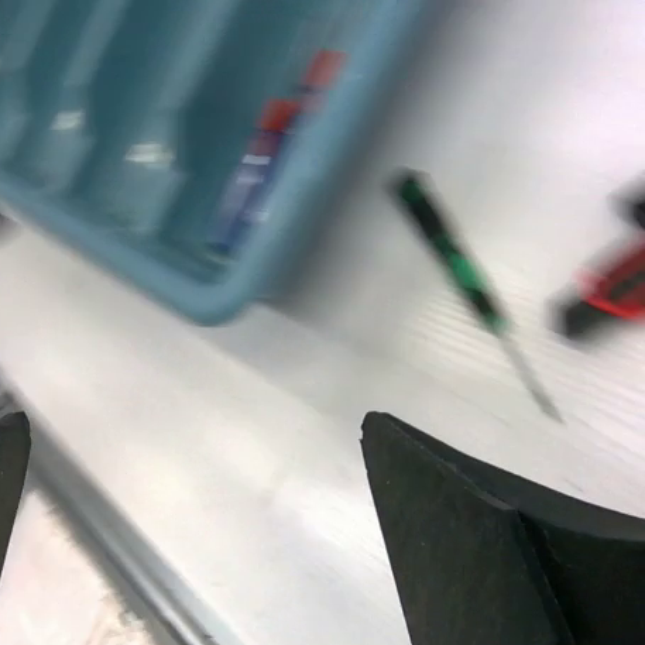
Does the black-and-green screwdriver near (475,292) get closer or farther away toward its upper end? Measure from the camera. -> farther away
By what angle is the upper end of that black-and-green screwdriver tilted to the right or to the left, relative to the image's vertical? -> left by 32 deg
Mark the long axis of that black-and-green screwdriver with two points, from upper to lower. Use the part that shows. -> (399,173) and (557,421)
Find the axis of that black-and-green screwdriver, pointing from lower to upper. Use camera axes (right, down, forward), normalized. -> (-0.41, -0.84, 0.34)
